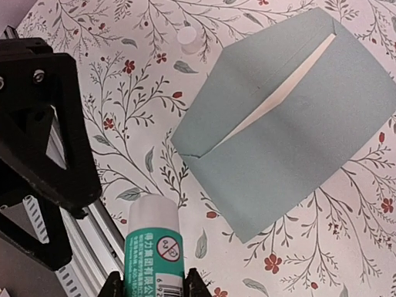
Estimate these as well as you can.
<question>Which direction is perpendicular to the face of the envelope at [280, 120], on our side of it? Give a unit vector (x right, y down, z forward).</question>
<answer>x=-0.32, y=-0.14, z=-0.94</answer>
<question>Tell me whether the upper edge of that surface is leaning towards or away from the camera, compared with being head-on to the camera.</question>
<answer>away</answer>
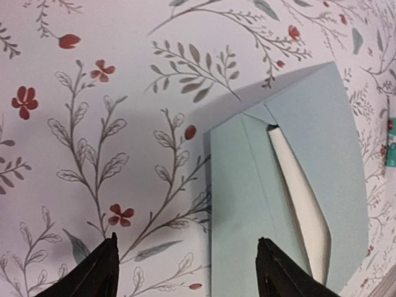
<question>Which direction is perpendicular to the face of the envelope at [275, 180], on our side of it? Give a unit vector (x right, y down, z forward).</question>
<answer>x=0.29, y=0.08, z=-0.95</answer>
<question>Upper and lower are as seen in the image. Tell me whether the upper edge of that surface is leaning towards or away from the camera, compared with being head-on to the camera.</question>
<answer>towards</answer>
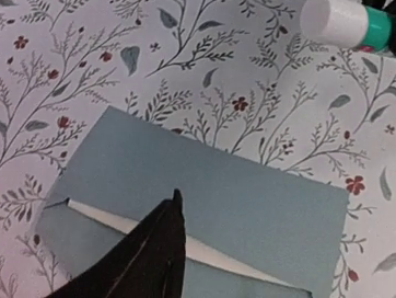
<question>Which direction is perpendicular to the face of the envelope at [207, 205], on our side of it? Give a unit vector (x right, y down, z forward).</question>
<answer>x=-0.02, y=-0.39, z=-0.92</answer>
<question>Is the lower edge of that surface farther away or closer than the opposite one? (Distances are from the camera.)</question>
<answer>closer</answer>
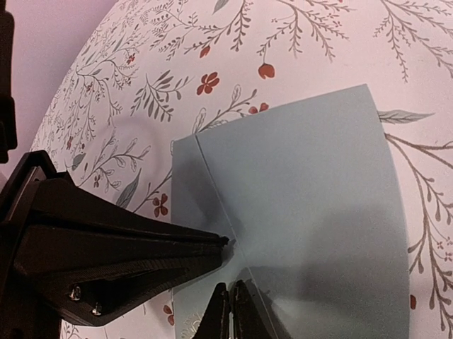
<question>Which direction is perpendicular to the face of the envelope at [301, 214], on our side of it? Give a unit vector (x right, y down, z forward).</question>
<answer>x=-0.52, y=-0.27, z=-0.81</answer>
